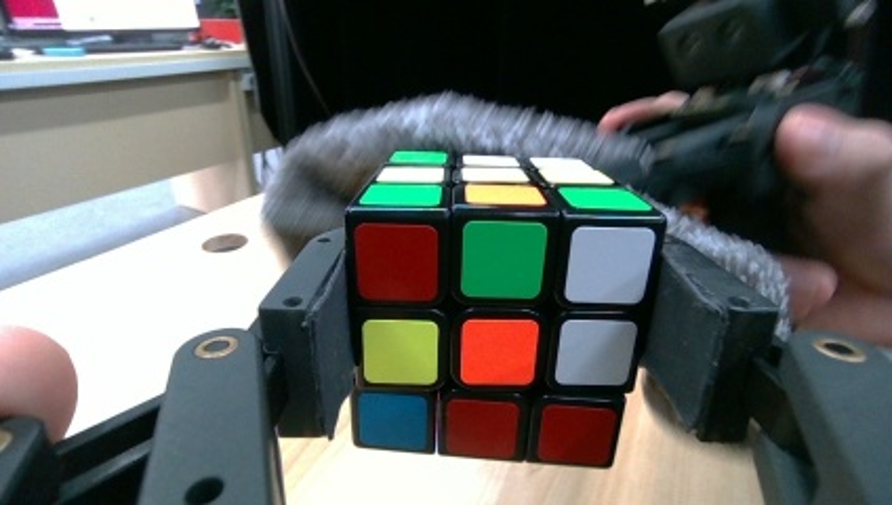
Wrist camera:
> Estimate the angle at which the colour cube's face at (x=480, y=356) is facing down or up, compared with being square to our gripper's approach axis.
4° down
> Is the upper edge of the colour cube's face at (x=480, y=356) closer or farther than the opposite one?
closer
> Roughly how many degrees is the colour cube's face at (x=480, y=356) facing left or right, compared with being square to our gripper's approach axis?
4° left
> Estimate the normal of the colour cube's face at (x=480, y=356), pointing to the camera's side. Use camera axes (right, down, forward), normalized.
(-0.07, 0.36, -0.93)
